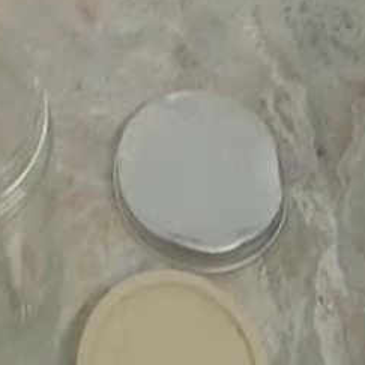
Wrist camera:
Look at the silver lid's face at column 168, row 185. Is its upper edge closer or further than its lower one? further
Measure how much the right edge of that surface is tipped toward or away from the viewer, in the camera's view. 4 degrees toward
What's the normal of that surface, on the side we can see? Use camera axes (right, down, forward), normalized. x=-0.05, y=-0.58, z=-0.81
